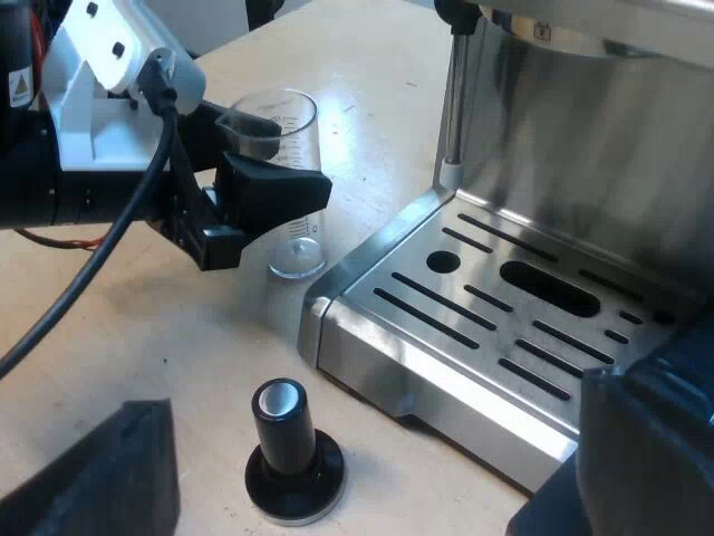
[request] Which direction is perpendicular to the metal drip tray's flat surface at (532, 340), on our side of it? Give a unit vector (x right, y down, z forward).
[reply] (-0.05, -0.72, -0.70)
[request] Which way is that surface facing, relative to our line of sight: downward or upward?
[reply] Up.
